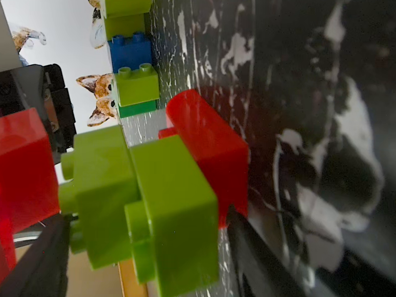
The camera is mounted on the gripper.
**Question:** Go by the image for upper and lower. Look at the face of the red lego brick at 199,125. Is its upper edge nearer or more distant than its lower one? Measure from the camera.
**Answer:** More distant

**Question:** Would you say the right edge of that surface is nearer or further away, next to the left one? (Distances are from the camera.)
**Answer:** Nearer

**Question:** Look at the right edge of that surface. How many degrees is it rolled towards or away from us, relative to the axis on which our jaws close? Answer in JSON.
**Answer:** {"direction": "towards", "degrees": 11}

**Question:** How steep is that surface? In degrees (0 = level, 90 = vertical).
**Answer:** 85°

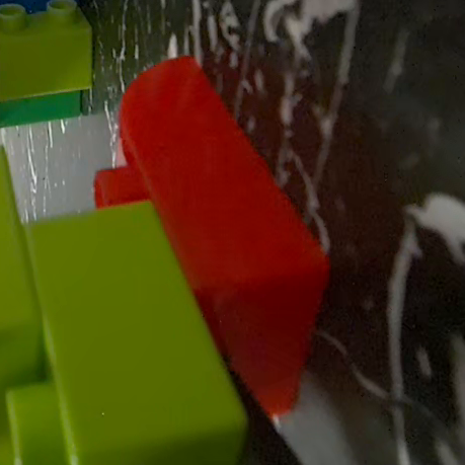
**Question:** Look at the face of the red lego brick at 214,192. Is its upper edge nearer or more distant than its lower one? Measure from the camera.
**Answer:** More distant

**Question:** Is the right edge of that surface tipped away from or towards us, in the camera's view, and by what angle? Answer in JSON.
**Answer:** {"direction": "towards", "degrees": 3}

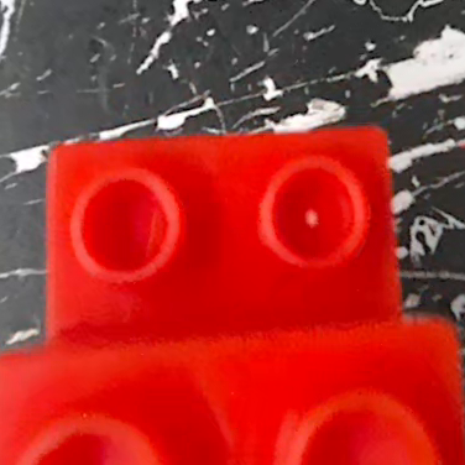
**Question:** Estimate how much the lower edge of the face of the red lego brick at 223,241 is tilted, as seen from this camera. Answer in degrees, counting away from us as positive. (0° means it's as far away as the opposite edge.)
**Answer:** -2

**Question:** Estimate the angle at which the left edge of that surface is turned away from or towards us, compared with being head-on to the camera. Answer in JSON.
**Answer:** {"direction": "away", "degrees": 2}

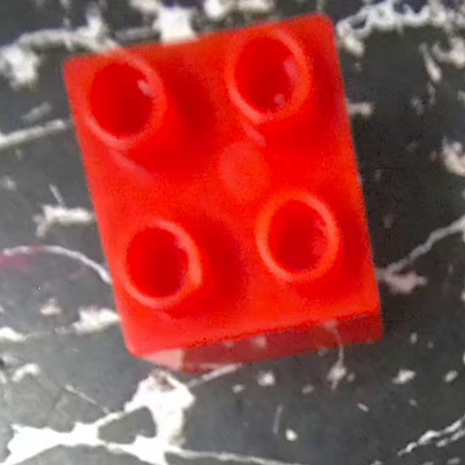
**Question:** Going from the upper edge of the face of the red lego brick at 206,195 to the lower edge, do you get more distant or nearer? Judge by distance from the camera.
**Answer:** Nearer

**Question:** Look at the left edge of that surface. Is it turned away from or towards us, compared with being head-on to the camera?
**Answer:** Away

